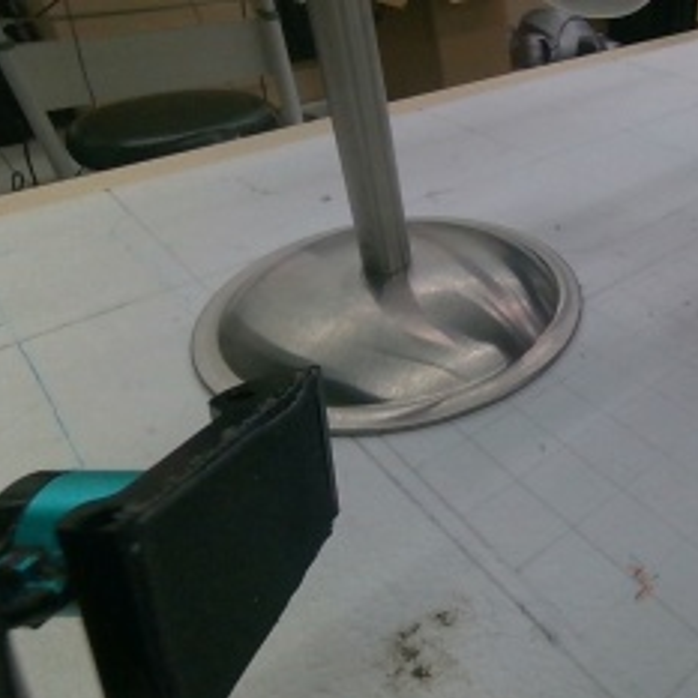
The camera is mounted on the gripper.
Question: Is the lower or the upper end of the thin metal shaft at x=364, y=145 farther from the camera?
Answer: The lower end.

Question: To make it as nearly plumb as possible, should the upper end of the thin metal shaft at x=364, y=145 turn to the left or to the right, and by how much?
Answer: 0 degrees.

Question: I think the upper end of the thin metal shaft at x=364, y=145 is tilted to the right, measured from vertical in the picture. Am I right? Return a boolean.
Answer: False

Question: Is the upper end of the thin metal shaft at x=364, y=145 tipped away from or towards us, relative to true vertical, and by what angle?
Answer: 2 degrees towards us.

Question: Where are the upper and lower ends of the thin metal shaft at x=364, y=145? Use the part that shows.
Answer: x=339, y=0 and x=387, y=273

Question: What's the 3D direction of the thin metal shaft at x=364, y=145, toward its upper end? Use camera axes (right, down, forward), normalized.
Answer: (-0.18, -0.79, -0.59)

